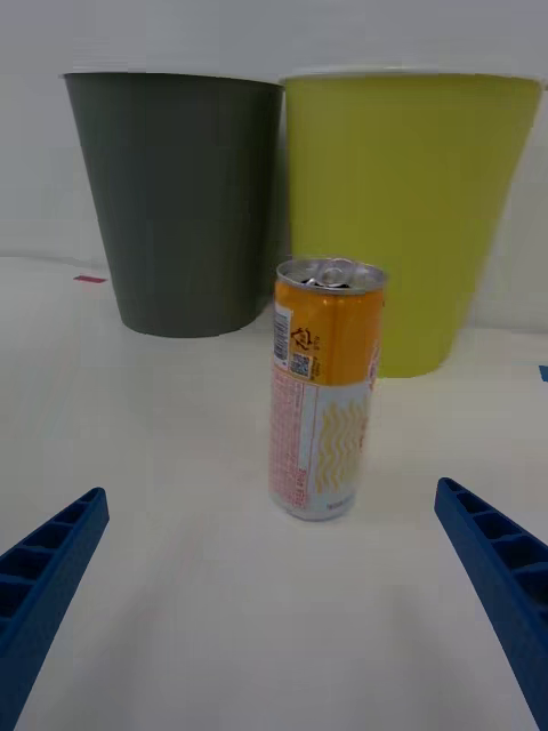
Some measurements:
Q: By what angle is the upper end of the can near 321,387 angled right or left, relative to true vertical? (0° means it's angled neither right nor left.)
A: 2 deg left
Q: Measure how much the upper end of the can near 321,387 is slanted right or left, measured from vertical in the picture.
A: 4 deg right
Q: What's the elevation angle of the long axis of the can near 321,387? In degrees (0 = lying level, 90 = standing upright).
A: 88 deg
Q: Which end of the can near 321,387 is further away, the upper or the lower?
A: lower
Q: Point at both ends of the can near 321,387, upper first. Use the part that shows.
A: 330,257 and 311,520
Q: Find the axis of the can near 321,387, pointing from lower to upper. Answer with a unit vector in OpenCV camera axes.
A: x=0.01, y=-0.89, z=-0.45
